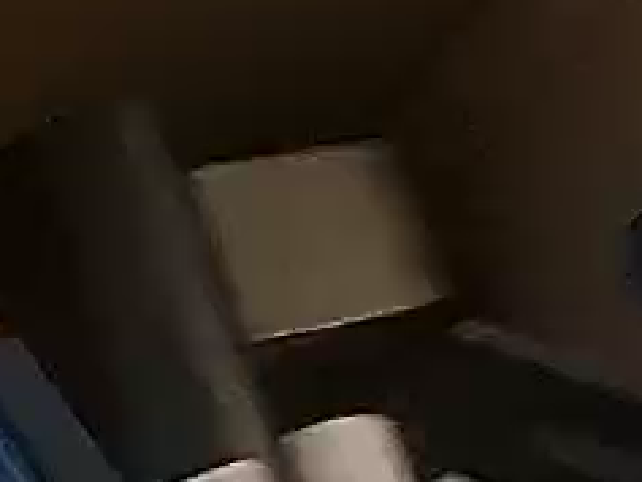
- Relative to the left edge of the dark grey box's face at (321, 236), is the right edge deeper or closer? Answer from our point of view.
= deeper
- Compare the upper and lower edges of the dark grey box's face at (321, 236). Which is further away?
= the upper edge
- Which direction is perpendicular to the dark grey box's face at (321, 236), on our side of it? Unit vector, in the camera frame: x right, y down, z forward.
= (0.47, -0.53, -0.71)
